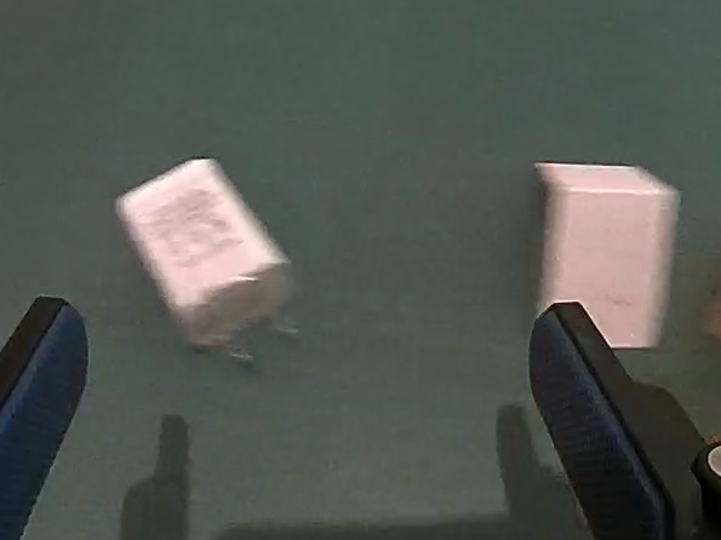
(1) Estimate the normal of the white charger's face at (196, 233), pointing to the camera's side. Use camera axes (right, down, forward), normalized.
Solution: x=-0.05, y=-0.51, z=-0.86
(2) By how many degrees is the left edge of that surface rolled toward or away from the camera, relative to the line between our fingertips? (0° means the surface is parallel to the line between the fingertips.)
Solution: 7 deg away
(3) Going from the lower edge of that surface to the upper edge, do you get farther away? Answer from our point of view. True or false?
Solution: true
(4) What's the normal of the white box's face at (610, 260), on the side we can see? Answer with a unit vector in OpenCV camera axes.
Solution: x=-0.12, y=0.28, z=-0.95
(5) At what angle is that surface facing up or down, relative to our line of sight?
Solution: 16 deg down
